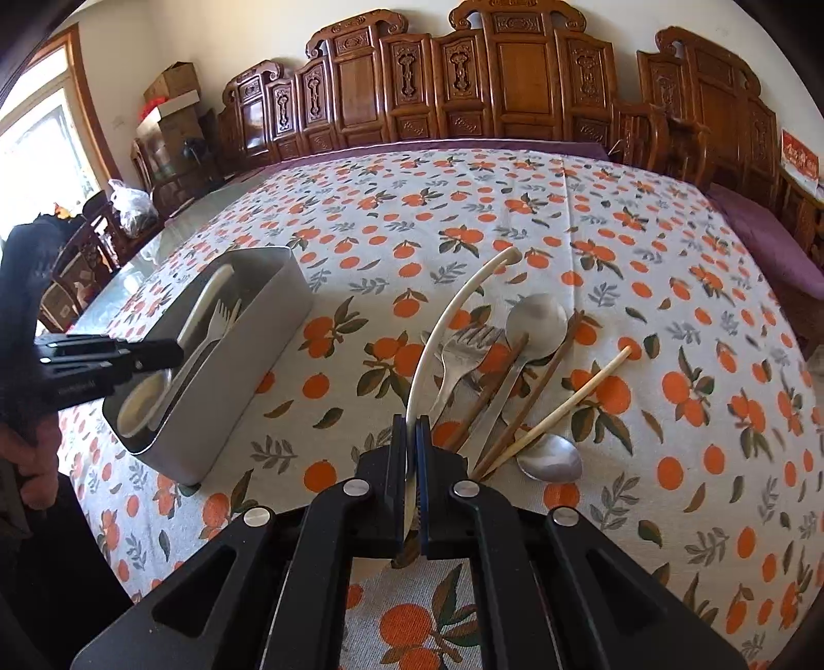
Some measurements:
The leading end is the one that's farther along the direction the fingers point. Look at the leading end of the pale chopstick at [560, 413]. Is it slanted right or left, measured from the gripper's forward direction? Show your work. Ends: right [630, 347]; left [483, 471]
Axis, left to right (right, down, forward): x=0.85, y=-0.47, z=0.23
Fingers: x=-0.01, y=-0.22, z=0.98
Result: Right.
